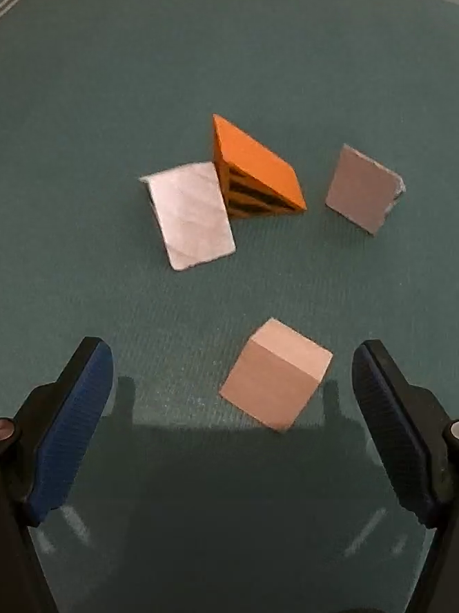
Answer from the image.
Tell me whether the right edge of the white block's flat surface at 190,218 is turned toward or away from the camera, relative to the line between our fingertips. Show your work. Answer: Normal (right, down, forward): (0.31, 0.25, -0.92)
Line between the fingertips: (1.00, 0.00, 0.01)
Result: Away.
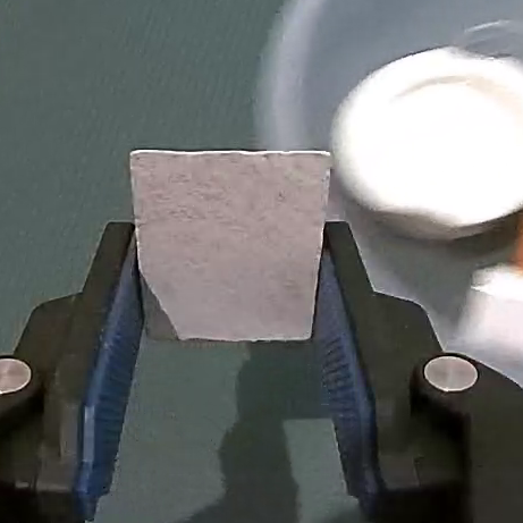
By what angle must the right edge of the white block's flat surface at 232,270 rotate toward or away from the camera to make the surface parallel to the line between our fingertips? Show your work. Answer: Normal (right, down, forward): (0.07, 0.48, -0.88)
Line between the fingertips: (1.00, 0.00, 0.04)
Result: Turn it 2 deg toward the camera.
